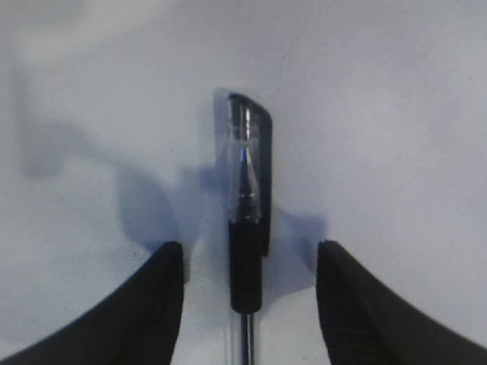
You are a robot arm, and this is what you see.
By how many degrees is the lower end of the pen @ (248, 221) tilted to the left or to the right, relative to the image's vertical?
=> 2° to the left
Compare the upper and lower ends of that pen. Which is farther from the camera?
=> the lower end
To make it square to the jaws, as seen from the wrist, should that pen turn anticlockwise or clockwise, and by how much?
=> turn it 1° anticlockwise
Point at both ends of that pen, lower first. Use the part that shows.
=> (243, 364) and (252, 94)
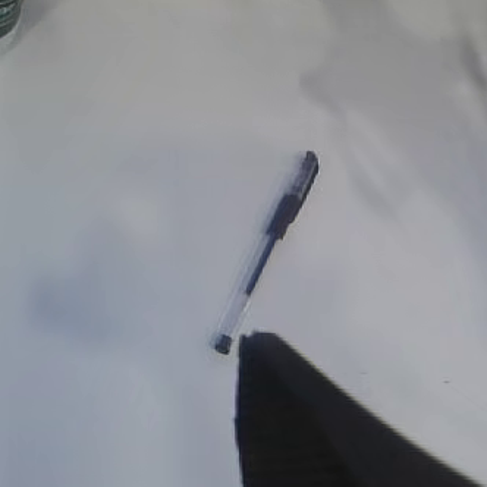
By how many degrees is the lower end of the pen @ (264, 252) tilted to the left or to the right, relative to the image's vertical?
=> 27° to the left
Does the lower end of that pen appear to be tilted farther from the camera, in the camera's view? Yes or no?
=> no
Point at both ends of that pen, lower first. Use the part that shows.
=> (214, 350) and (316, 153)
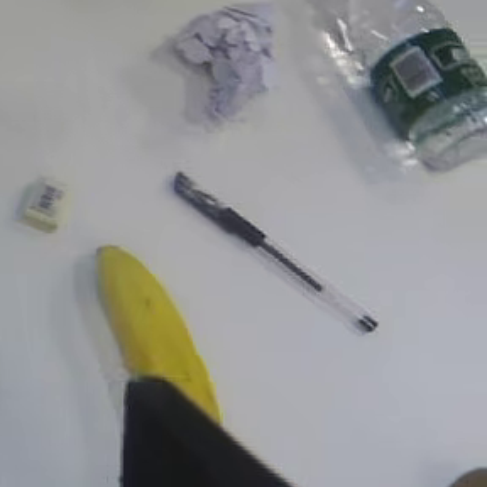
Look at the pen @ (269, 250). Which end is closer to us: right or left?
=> the left end
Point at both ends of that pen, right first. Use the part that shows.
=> (374, 330) and (174, 177)
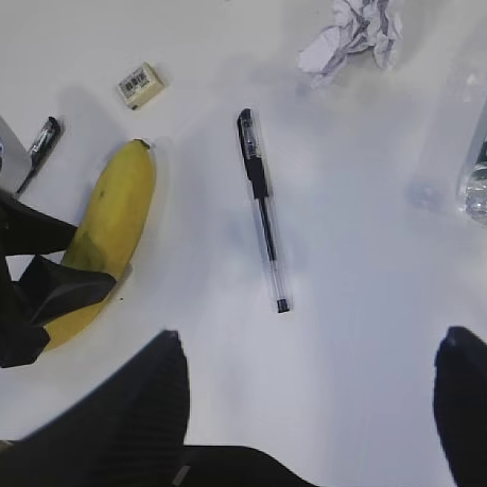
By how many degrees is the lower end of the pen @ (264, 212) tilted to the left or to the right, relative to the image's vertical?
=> 11° to the right
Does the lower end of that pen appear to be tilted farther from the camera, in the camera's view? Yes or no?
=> no
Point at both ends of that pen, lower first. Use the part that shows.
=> (283, 312) and (243, 109)
